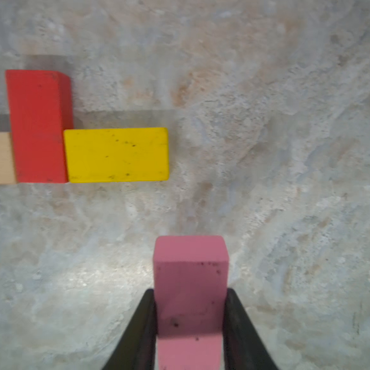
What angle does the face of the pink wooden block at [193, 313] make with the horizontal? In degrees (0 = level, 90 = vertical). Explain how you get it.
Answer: Normal (right, down, forward): (-0.01, 0.27, -0.96)
Up: (0.00, 0.20, -0.98)
Result: 4°.
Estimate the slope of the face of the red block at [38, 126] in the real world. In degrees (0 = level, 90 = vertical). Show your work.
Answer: Normal (right, down, forward): (-0.01, 0.20, -0.98)
Up: (0.00, 0.20, -0.98)
Result: 0°.
